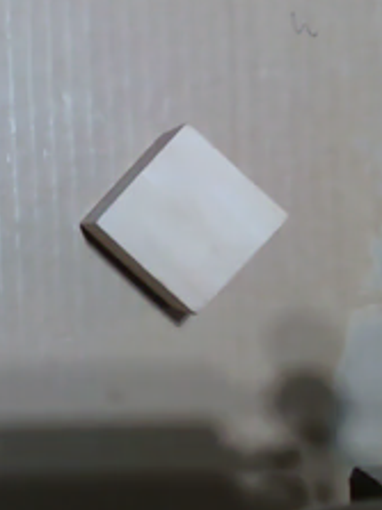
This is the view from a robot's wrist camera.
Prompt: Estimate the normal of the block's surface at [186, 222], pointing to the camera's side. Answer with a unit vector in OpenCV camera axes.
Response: (0.18, 0.03, -0.98)

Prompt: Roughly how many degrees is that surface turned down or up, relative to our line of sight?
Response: 0 degrees.

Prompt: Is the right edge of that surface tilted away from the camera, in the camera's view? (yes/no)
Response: Yes.

